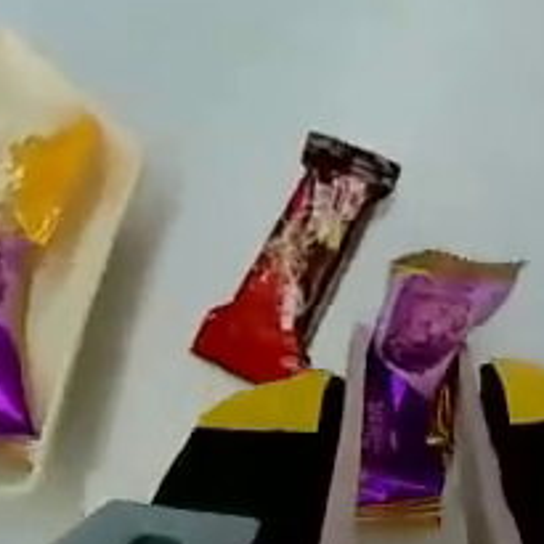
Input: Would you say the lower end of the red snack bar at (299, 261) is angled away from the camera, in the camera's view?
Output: No
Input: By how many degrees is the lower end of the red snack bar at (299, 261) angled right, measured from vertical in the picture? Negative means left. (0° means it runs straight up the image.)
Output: -28
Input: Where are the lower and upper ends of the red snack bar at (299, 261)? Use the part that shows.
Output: (239, 378) and (361, 143)
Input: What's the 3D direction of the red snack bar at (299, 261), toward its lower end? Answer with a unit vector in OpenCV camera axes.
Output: x=-0.45, y=0.82, z=-0.34
